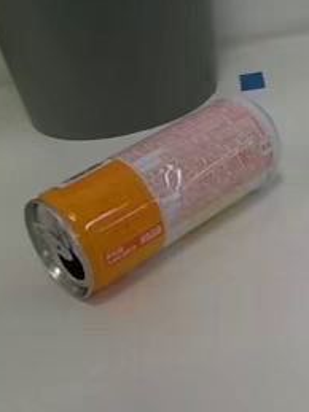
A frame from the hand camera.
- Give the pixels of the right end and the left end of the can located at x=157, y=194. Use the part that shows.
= x=272, y=123 and x=43, y=265
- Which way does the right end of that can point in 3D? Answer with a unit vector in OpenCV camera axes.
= x=0.74, y=-0.46, z=0.49
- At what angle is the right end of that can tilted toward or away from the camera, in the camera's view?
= 32° away
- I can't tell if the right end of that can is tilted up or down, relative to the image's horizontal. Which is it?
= Up
